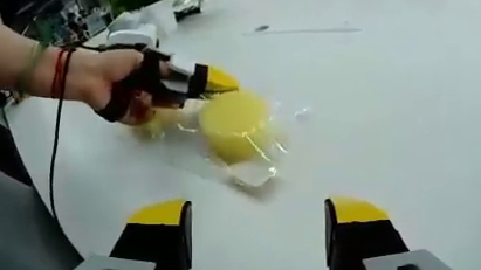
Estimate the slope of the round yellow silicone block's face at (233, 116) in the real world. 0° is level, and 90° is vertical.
6°
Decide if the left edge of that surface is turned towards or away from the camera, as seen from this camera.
Away from the camera
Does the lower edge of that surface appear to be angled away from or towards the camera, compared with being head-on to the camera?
Towards the camera
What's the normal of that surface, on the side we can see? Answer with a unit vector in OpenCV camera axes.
(-0.30, -0.63, -0.71)
